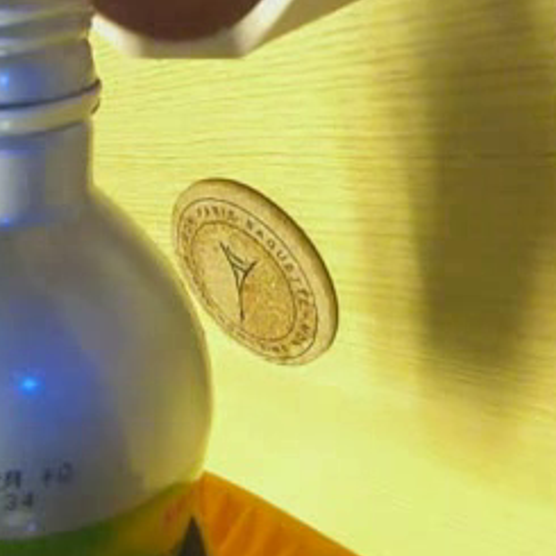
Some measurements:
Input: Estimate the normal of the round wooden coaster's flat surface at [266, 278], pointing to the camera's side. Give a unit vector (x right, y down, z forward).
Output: (-0.61, 0.47, -0.64)
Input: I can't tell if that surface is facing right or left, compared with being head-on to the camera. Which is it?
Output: Left
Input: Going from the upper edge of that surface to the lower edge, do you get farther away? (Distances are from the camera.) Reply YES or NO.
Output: YES
